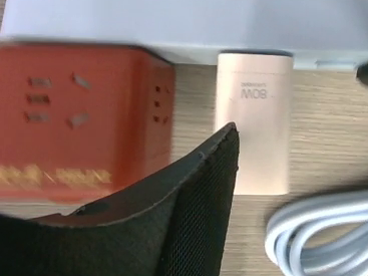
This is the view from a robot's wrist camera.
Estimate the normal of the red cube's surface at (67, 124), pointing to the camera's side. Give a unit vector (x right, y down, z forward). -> [-0.16, 0.00, -0.99]
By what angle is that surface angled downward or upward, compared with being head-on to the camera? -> 3° upward
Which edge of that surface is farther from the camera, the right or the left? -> The left edge
